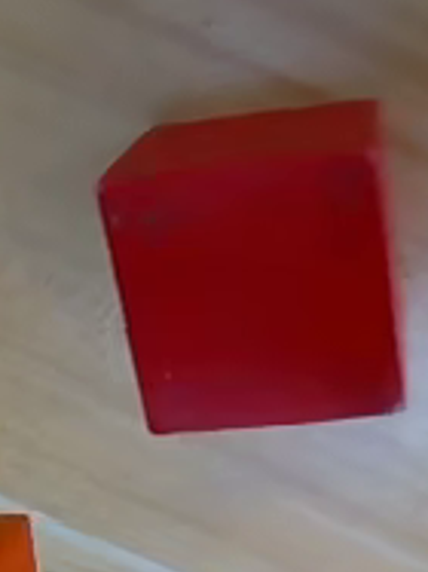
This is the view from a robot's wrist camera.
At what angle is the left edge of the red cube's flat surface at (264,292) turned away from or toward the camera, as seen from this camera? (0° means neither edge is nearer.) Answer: away by 7 degrees
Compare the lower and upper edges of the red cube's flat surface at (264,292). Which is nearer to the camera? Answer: upper
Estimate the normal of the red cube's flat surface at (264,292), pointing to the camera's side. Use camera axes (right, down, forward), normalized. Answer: x=-0.16, y=0.33, z=-0.93
